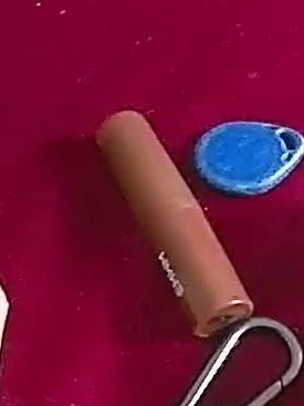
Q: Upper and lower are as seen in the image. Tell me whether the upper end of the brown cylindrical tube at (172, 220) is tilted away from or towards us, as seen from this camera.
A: Away from us
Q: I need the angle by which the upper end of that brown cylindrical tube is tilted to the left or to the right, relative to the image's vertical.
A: To the left by 29°
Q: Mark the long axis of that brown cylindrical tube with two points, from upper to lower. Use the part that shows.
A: (113, 115) and (228, 327)
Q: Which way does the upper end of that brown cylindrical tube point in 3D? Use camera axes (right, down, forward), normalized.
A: (-0.39, -0.73, 0.56)
